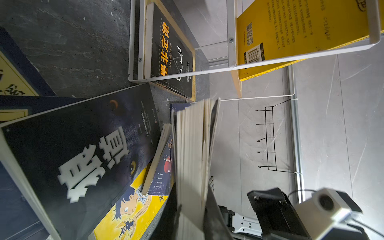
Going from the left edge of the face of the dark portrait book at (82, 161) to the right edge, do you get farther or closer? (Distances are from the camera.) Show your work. Normal (right, down, forward): x=0.97, y=-0.03, z=-0.24
Result: farther
